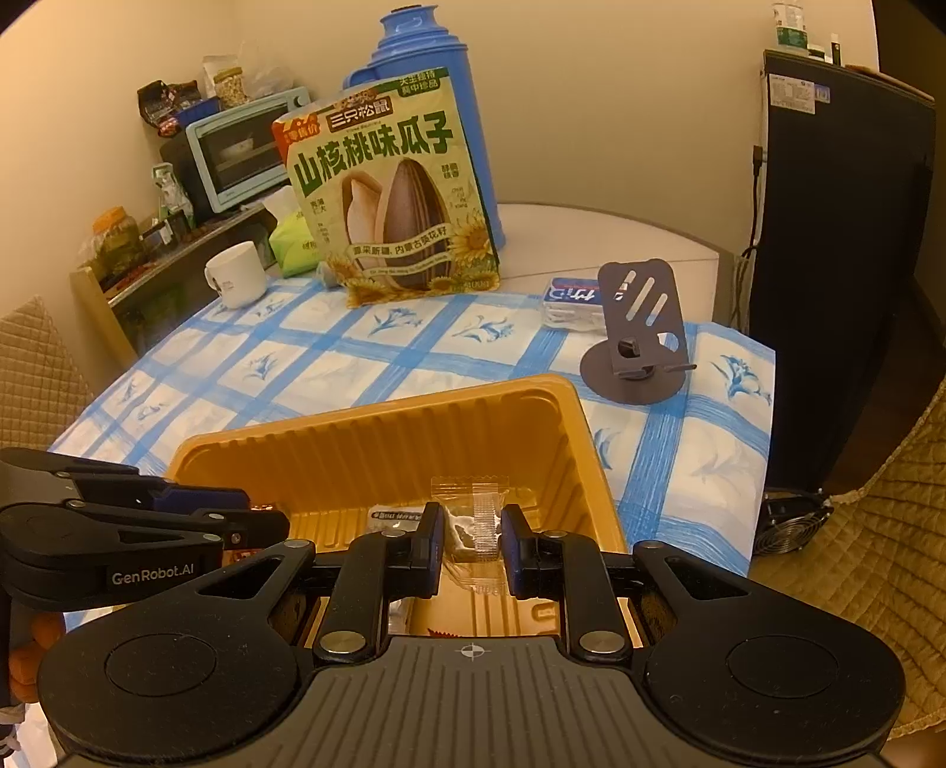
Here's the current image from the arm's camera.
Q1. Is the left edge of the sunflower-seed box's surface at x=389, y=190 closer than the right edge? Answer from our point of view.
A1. no

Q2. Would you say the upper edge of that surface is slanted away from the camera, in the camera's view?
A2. no

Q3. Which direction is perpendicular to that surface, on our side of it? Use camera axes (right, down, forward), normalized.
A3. x=-0.09, y=0.65, z=-0.75

